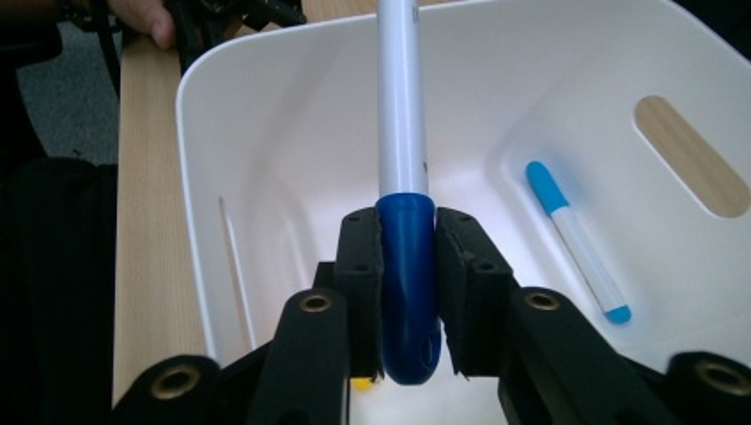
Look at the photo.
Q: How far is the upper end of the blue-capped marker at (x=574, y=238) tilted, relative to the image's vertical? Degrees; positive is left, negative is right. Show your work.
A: Ends: upper (x=530, y=163); lower (x=623, y=322)
Result: 30
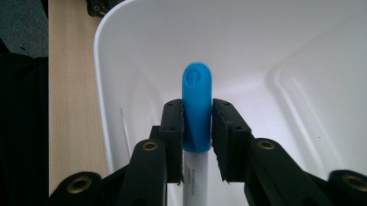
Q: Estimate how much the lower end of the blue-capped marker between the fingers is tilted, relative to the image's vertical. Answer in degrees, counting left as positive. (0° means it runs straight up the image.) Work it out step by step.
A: Ends: lower (x=197, y=152); upper (x=198, y=63)
Result: 1
